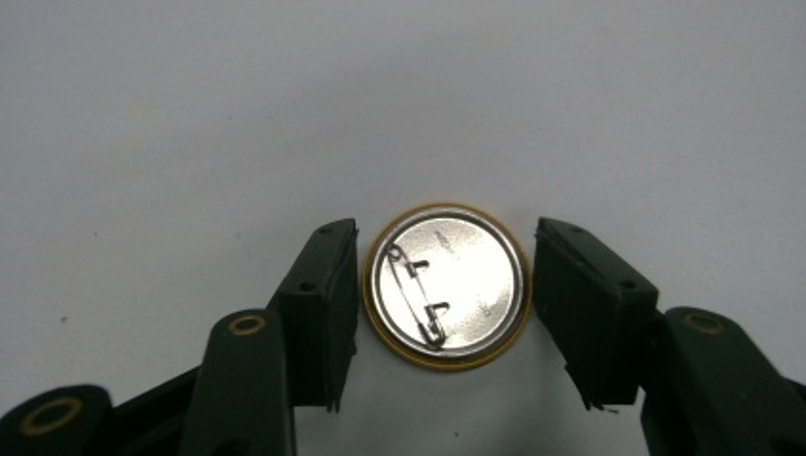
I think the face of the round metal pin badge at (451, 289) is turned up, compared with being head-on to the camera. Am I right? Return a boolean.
True
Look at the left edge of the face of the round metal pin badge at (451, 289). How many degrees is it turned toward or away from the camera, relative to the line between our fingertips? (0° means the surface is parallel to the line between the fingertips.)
0 deg.
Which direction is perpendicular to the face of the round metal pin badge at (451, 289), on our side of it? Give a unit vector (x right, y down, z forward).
x=0.00, y=-0.36, z=-0.93
